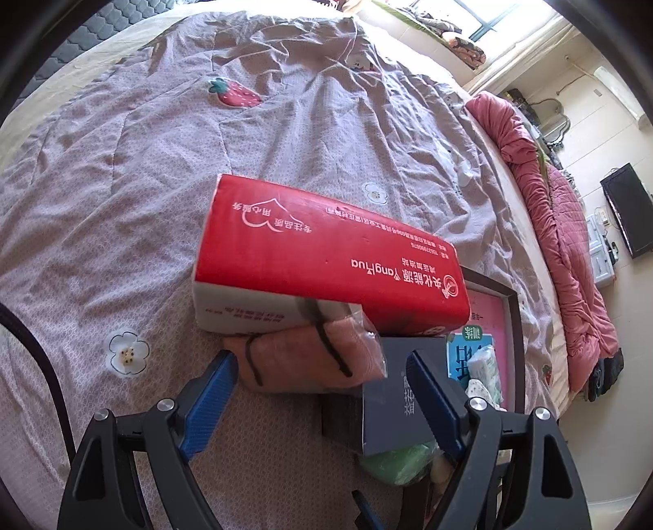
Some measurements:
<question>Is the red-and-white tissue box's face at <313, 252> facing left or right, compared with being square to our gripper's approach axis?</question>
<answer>right</answer>
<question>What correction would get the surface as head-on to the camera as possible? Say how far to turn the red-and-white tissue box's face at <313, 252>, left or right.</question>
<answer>turn it left by 25 deg</answer>
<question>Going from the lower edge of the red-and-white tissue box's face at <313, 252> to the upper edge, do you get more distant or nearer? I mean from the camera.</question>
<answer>more distant</answer>
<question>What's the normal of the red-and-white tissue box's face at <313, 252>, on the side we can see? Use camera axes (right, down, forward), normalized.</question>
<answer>x=0.43, y=-0.41, z=-0.81</answer>
